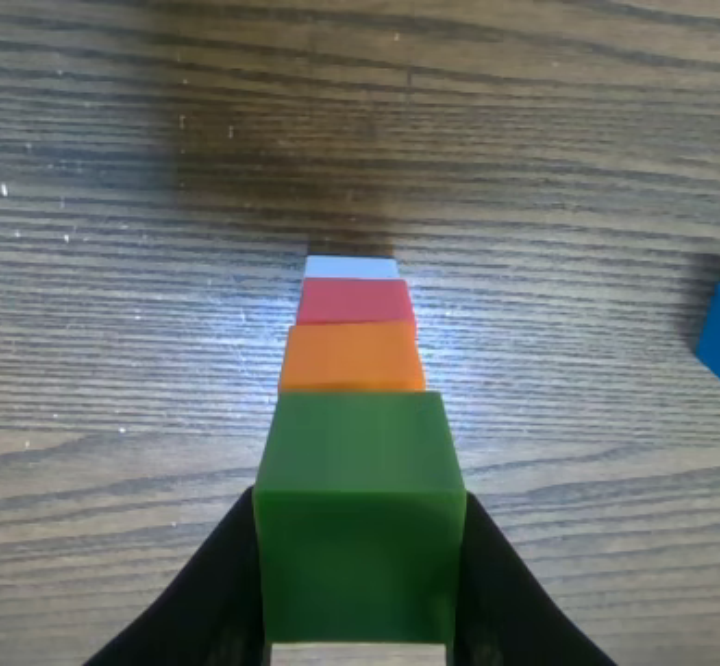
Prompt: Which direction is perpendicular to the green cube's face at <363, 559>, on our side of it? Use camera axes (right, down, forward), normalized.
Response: [0.00, 0.26, -0.96]

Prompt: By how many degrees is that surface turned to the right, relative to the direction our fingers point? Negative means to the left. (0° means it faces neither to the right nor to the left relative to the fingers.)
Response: 0

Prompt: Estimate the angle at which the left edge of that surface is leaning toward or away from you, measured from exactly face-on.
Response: 0 deg

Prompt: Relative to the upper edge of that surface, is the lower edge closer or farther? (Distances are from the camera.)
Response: farther

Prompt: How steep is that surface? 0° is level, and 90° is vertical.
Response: 8 deg

